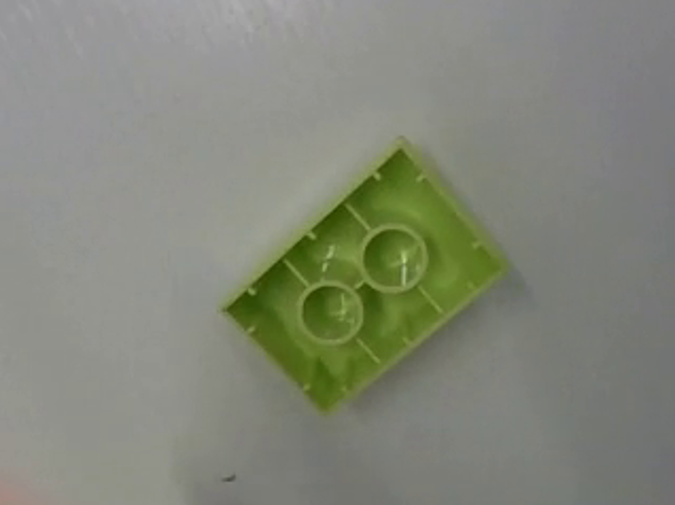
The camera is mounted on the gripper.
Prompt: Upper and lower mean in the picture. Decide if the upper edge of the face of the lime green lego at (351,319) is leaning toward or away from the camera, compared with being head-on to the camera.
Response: Toward the camera.

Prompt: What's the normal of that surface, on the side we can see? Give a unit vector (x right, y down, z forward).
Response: [-0.06, 0.16, -0.99]

